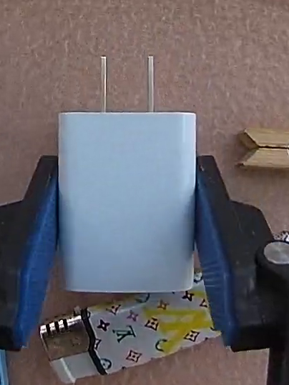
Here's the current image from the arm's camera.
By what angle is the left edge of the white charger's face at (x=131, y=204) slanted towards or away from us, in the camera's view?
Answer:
1 degree towards
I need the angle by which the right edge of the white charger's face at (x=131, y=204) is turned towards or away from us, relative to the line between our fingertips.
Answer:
0 degrees
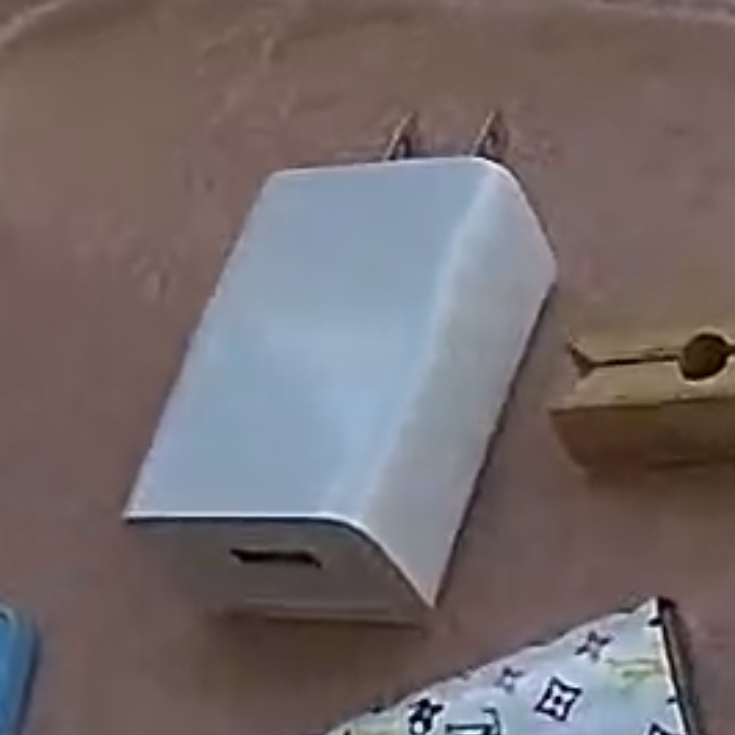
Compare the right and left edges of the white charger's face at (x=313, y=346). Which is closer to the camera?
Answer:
right
